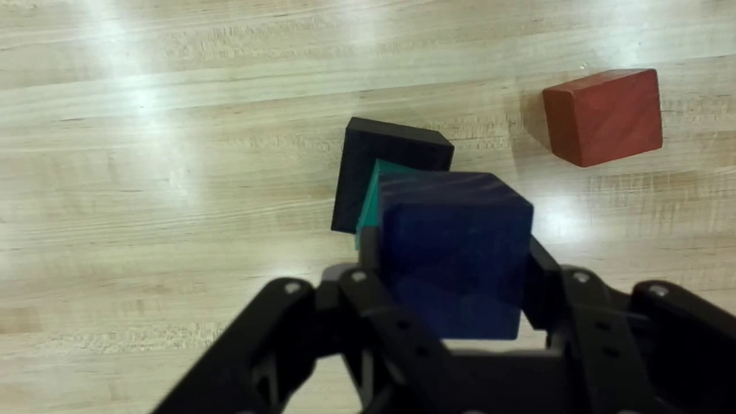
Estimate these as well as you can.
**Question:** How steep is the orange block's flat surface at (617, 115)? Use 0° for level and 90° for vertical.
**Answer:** 1 degree

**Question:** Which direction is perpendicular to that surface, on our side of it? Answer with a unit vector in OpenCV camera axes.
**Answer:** x=-0.06, y=0.29, z=-0.96

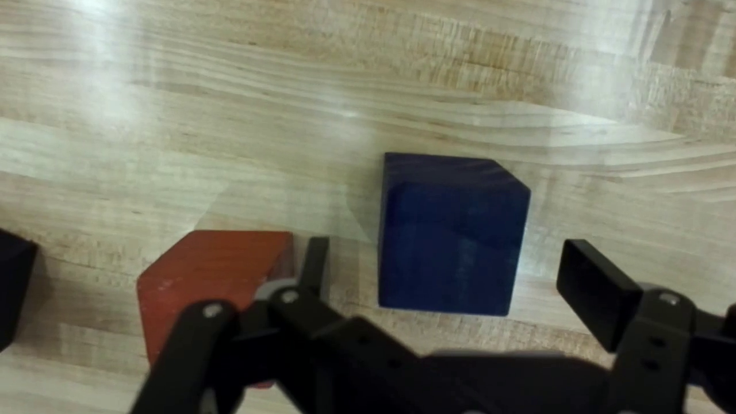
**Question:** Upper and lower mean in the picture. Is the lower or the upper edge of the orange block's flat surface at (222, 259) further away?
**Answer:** Upper

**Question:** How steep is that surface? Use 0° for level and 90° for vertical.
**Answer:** 89 degrees

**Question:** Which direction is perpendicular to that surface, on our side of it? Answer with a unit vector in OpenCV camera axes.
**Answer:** x=0.03, y=-0.96, z=-0.29

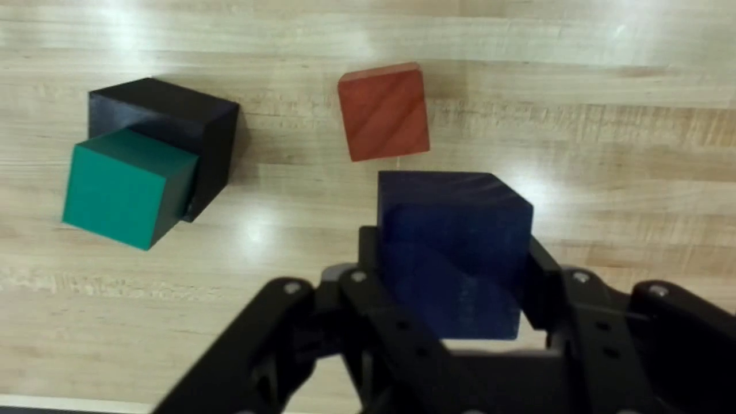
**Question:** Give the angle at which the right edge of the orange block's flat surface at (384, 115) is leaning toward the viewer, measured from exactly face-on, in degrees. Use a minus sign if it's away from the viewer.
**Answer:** 3

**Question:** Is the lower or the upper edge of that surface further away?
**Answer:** Lower

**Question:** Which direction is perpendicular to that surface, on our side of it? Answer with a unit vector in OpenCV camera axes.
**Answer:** x=-0.09, y=0.40, z=-0.91

